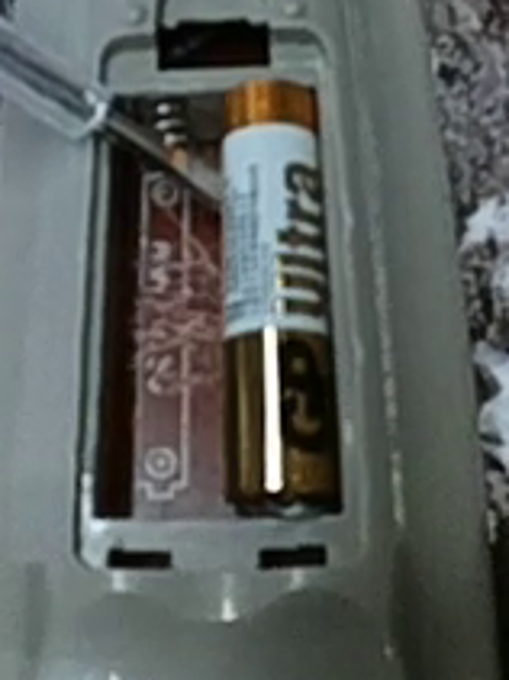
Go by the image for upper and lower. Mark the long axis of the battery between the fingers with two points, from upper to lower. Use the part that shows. (266, 81) and (284, 515)
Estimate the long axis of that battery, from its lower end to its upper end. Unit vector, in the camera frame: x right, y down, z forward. [-0.03, -0.94, 0.34]
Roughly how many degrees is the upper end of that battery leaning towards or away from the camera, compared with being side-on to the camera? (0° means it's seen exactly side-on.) 23 degrees away from the camera
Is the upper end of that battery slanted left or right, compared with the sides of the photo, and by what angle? 2 degrees left
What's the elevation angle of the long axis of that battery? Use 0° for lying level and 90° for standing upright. 17 degrees
